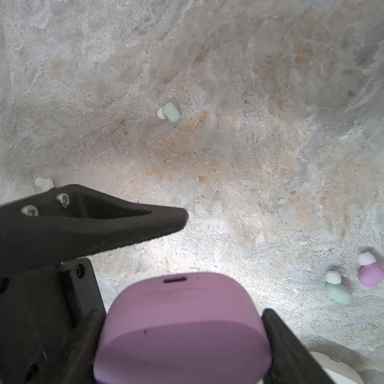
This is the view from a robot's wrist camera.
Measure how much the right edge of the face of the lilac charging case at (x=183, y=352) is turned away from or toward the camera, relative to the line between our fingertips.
Away by 1°
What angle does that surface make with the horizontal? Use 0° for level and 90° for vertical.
25°
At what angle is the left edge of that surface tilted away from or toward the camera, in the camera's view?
Toward by 3°
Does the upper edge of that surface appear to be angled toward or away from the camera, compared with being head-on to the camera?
Toward
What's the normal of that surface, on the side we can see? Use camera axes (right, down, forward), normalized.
x=0.08, y=0.31, z=-0.95
